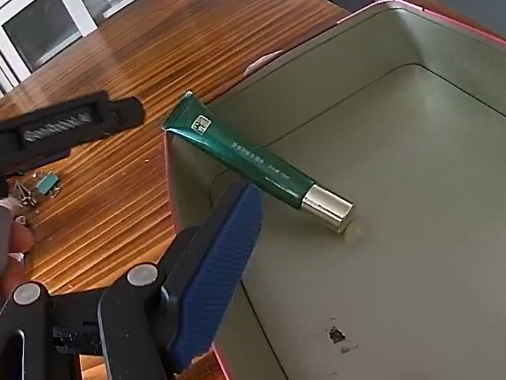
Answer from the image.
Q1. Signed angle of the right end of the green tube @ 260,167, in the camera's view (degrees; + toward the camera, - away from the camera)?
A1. 23

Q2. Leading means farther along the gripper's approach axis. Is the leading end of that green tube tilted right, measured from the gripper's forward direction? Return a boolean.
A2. false

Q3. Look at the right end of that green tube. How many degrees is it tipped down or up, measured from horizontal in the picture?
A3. 32° down

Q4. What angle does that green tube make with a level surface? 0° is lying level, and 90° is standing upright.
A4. 27°

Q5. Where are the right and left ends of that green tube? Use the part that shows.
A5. 350,221 and 172,107

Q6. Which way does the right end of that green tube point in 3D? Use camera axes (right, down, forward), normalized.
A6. [0.79, 0.50, -0.36]

